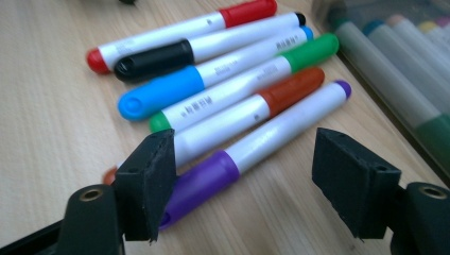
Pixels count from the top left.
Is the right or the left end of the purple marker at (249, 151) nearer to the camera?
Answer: The left end
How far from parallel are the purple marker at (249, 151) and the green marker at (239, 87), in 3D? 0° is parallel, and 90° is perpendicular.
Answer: 4°
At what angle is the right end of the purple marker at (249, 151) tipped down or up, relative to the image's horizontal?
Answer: Up by 35°
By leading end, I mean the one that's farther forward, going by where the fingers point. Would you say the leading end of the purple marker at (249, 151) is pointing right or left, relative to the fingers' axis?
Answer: Right
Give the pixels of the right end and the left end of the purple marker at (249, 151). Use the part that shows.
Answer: (347, 82) and (153, 217)
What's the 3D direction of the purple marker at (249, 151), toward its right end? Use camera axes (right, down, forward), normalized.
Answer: (0.80, -0.49, 0.35)
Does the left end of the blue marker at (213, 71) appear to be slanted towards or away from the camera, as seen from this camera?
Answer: Towards the camera
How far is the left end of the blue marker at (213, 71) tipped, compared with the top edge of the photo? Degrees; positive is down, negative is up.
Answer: 24
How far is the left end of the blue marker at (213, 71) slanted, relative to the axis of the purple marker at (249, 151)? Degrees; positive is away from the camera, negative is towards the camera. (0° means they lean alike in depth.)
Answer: 3
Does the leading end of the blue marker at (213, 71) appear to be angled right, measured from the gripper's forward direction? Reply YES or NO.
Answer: YES
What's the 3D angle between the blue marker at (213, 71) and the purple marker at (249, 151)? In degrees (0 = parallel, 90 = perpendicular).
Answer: 4°
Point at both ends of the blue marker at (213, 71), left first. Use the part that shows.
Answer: (120, 112) and (311, 29)
